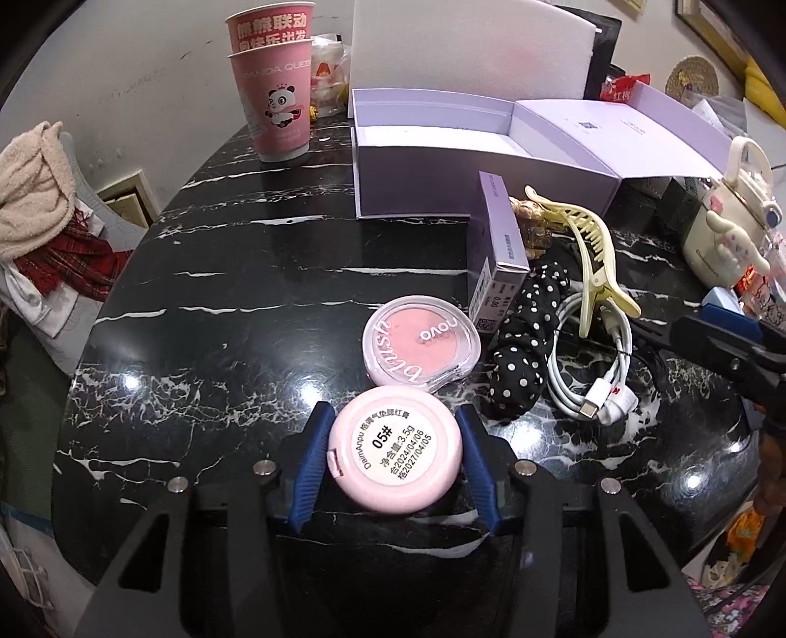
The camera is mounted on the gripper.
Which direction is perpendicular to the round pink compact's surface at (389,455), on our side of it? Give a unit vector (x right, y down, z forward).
(0.01, -0.57, -0.82)
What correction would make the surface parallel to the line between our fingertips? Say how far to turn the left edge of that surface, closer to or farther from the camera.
0 deg
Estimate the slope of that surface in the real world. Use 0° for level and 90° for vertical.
2 deg
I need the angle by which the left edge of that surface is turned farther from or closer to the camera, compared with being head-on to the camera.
0 deg
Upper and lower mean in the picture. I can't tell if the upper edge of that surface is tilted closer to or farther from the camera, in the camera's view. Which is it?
farther
